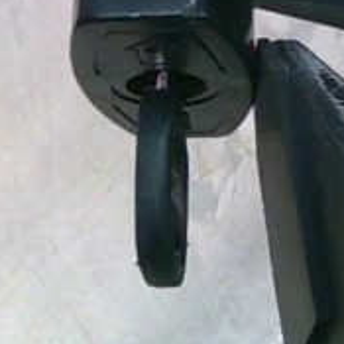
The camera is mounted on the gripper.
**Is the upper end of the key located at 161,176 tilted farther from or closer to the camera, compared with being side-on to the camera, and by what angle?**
farther by 2°

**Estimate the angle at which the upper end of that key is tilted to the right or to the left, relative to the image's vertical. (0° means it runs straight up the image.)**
left by 1°

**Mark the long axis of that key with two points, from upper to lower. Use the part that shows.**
160,71 and 163,287

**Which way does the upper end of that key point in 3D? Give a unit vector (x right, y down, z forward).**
(-0.02, -1.00, 0.03)

